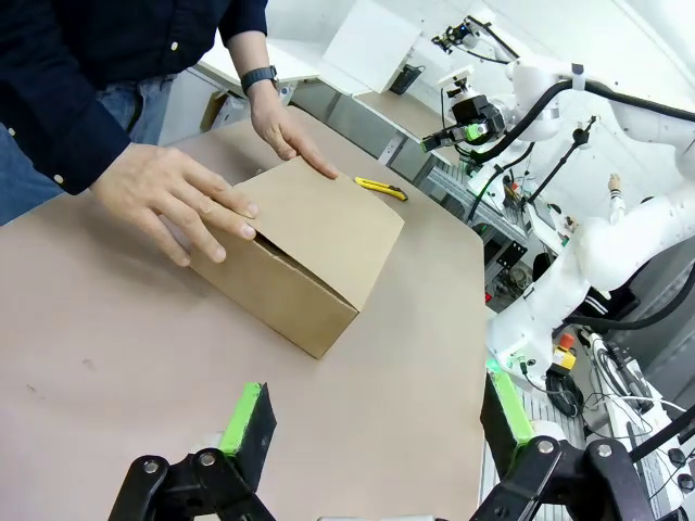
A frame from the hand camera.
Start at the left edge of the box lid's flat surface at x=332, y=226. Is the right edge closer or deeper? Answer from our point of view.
deeper
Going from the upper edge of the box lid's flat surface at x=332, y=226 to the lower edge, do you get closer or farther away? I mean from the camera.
closer
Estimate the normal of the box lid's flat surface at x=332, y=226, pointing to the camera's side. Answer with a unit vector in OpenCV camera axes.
[0.48, -0.69, -0.53]
